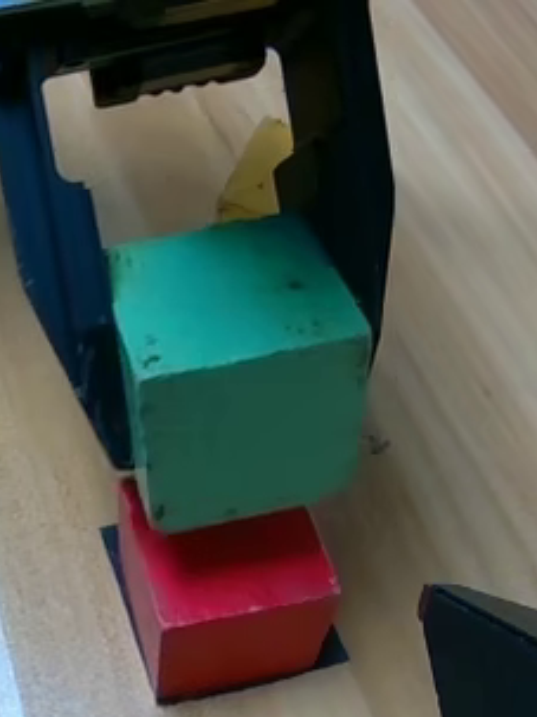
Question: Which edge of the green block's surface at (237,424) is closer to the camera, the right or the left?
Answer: Left.

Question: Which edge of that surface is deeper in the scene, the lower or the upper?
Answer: Lower.

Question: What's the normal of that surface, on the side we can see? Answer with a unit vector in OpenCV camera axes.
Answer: [0.29, 0.54, -0.79]

